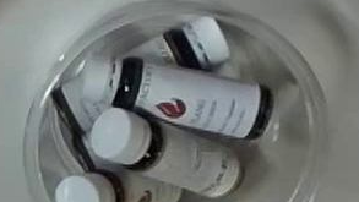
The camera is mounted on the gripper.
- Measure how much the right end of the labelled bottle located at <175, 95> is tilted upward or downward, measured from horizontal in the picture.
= down by 13°
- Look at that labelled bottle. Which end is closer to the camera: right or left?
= left
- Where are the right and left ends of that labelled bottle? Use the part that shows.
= <270, 117> and <84, 73>
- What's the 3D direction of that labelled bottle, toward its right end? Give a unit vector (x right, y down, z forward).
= [0.95, 0.24, 0.21]
